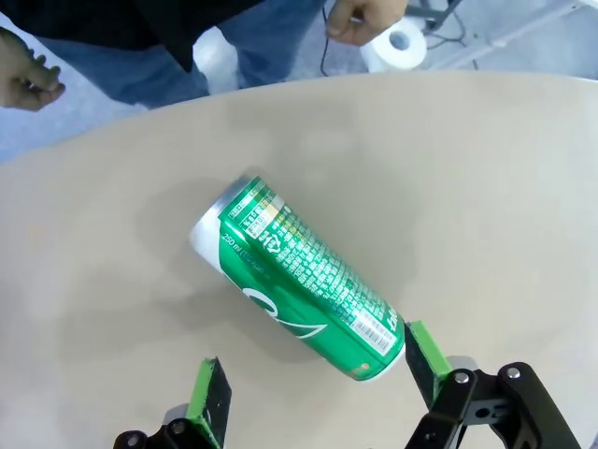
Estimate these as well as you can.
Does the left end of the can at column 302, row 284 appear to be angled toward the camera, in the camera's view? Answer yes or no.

Yes

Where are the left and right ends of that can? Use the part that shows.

column 213, row 203 and column 393, row 364

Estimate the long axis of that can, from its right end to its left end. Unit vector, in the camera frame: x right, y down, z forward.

(-0.70, -0.67, -0.22)

